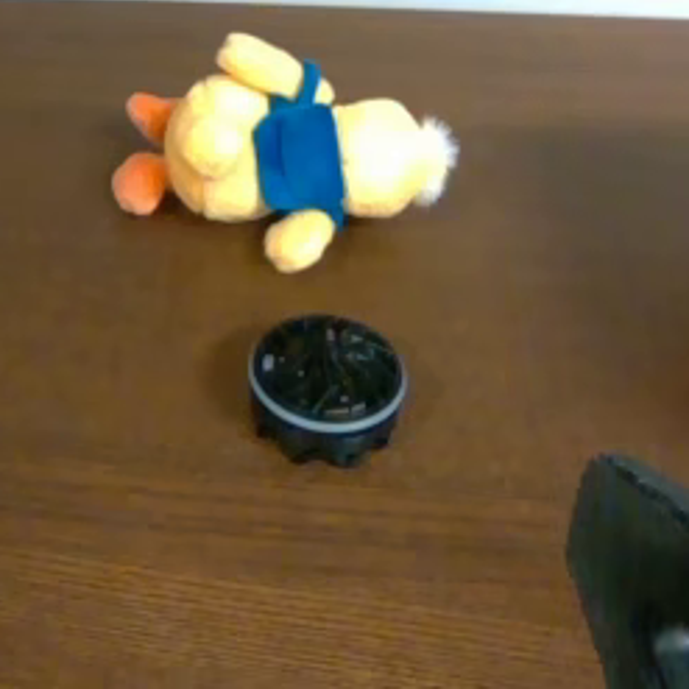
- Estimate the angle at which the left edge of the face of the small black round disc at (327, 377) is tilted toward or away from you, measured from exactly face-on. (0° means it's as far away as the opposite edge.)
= toward me by 4°
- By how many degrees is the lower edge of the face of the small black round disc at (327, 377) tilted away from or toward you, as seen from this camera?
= toward me by 40°
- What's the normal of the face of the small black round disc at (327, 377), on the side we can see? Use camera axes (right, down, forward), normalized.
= x=0.07, y=-0.67, z=-0.74
